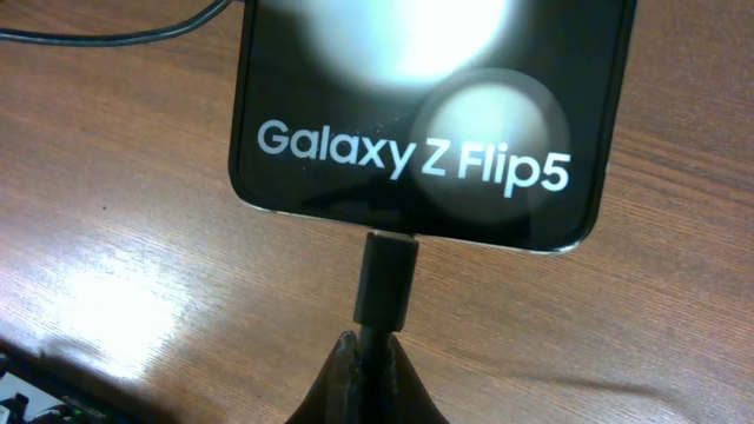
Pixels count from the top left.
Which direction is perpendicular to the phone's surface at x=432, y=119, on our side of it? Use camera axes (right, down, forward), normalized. (-0.13, 0.06, -0.99)
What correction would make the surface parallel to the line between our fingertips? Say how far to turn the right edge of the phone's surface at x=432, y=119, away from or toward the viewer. Turn it 8 degrees away from the viewer.
